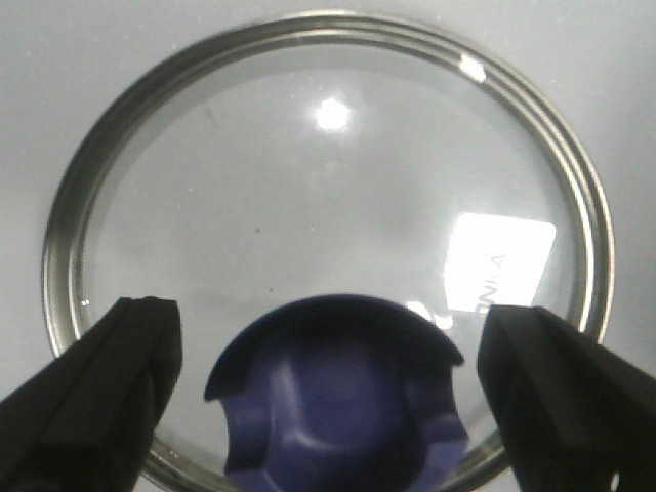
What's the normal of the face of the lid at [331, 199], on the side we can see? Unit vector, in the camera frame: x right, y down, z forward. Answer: x=0.03, y=0.37, z=-0.93
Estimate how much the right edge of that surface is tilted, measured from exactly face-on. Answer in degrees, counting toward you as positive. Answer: -2
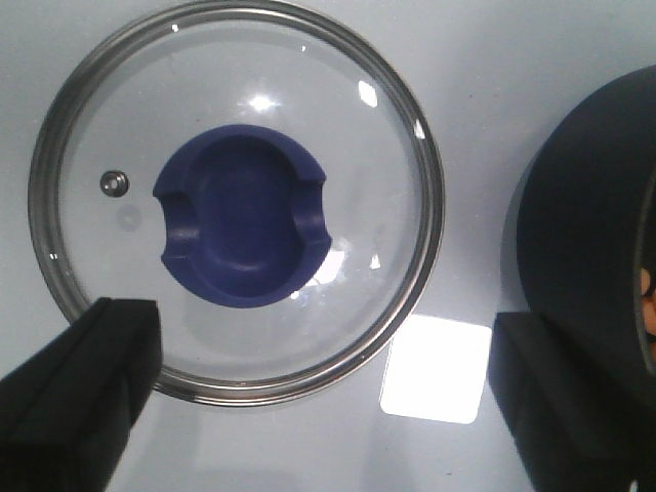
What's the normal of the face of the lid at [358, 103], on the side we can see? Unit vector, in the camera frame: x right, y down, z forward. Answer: x=0.13, y=0.13, z=-0.98
